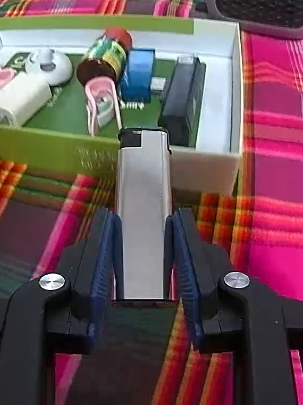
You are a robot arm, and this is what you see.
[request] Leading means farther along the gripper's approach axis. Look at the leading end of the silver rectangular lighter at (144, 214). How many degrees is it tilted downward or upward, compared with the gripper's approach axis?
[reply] Up by 41 degrees.
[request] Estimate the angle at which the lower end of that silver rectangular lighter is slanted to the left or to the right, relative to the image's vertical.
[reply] Right by 1 degree.
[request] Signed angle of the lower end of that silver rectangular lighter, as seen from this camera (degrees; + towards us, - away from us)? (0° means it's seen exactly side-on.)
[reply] 22
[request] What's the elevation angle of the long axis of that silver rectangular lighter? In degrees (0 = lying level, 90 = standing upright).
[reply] 10 degrees.
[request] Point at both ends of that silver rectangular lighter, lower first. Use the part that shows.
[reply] (145, 300) and (143, 128)
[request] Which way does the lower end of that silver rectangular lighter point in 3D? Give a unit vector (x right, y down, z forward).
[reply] (0.02, 0.92, -0.39)
